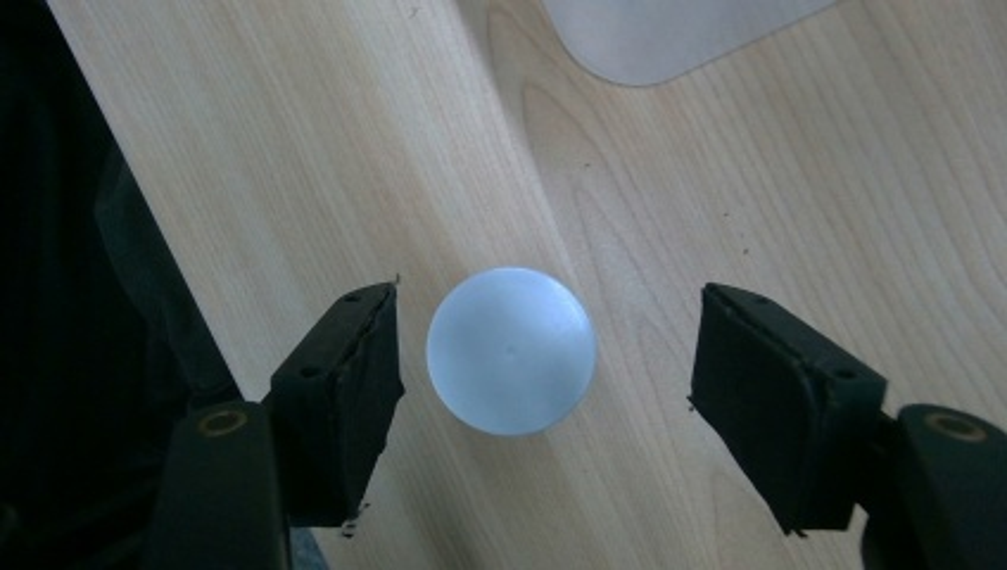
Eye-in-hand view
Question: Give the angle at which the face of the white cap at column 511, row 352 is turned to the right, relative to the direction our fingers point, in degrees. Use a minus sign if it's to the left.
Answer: -4

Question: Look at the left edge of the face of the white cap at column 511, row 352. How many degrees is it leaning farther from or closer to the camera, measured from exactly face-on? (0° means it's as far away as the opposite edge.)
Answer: farther from the camera by 2°

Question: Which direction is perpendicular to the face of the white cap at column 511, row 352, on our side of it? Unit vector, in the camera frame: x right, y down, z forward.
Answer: x=-0.06, y=-0.11, z=-0.99

